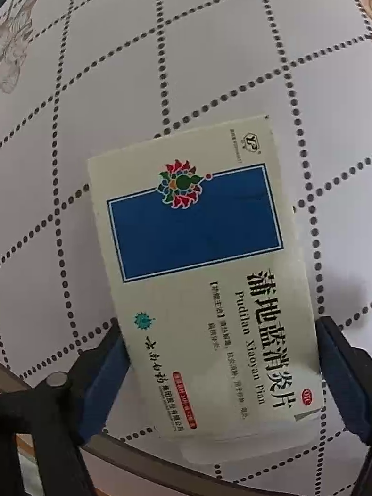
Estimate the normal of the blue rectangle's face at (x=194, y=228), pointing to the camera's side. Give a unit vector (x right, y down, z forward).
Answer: x=-0.08, y=0.09, z=-0.99
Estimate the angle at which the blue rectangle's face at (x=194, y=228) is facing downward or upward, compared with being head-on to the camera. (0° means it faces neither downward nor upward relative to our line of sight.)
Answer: 1 degree down
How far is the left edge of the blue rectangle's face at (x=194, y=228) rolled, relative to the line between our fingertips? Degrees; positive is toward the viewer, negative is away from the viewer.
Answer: 2
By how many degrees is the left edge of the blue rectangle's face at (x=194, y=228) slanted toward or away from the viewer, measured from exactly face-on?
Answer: 3 degrees away
